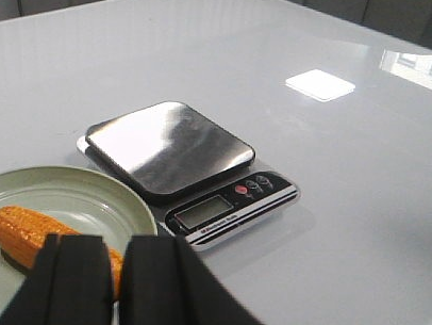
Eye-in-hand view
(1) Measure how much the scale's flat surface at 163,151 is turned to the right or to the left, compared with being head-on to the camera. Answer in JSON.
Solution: {"direction": "right", "degrees": 7}
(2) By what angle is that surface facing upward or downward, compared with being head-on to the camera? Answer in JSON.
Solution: {"direction": "up", "degrees": 56}
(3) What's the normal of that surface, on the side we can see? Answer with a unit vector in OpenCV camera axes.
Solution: [0.13, -0.81, -0.57]
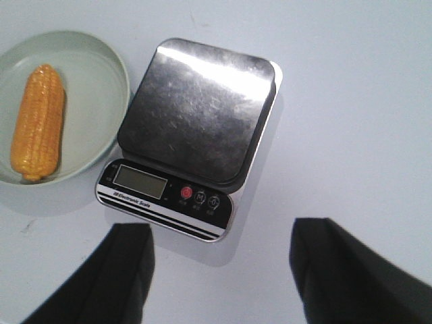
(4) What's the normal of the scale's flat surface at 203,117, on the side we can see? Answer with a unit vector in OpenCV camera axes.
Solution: [-0.12, -0.31, -0.94]
